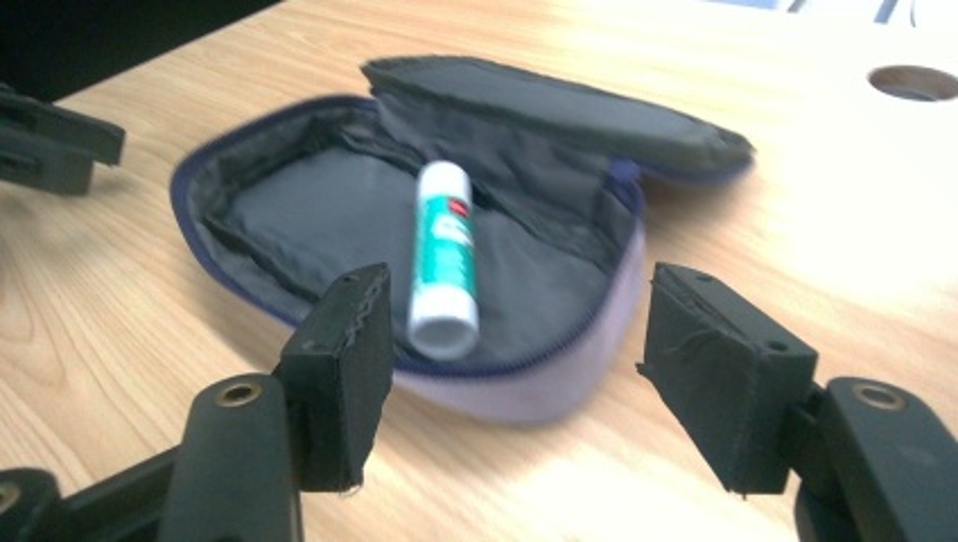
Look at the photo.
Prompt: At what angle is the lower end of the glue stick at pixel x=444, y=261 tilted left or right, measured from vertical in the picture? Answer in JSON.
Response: {"direction": "left", "degrees": 1}

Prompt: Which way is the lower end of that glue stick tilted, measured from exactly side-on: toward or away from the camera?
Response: toward

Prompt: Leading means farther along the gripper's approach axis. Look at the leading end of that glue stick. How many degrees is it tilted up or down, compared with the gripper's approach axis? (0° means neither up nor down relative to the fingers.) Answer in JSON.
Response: {"direction": "up", "degrees": 28}

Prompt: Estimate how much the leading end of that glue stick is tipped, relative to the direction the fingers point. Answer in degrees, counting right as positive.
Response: -3

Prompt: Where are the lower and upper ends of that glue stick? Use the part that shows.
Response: x=442, y=360 and x=445, y=161

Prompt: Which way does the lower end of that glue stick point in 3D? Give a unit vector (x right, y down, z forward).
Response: [0.04, 0.72, -0.69]

